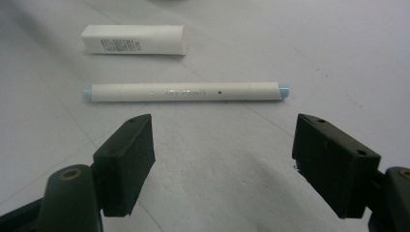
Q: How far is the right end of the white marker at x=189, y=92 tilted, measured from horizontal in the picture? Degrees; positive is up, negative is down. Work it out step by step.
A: Ends: right x=288, y=91; left x=83, y=93
Result: 1
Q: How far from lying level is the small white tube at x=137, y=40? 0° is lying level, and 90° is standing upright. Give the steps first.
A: Ends: left x=82, y=40; right x=187, y=40
Axis, right to left (right, down, forward): (-1.00, -0.04, 0.08)
Up: (-0.01, -0.60, -0.80)
Result: 2 degrees
